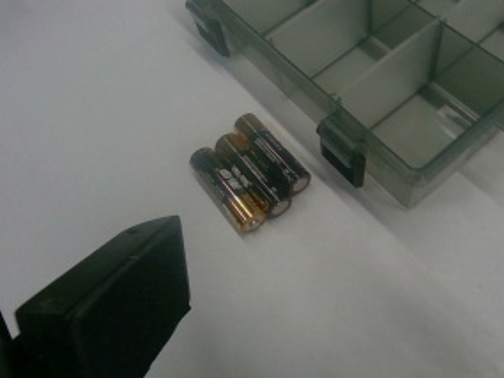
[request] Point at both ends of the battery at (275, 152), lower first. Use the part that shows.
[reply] (308, 185) and (240, 117)
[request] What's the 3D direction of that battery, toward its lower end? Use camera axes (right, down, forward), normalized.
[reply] x=0.58, y=0.65, z=-0.49
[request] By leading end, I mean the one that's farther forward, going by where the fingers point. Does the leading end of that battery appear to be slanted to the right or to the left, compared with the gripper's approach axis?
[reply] Left.
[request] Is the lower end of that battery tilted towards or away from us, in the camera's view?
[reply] Towards.
